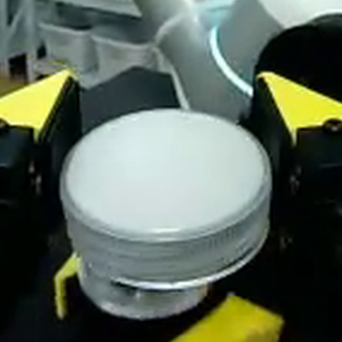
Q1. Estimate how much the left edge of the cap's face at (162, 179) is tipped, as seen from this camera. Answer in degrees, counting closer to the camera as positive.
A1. -3

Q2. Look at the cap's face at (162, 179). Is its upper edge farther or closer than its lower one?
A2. farther

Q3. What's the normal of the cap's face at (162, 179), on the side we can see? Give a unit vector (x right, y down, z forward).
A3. x=-0.03, y=-0.67, z=-0.74

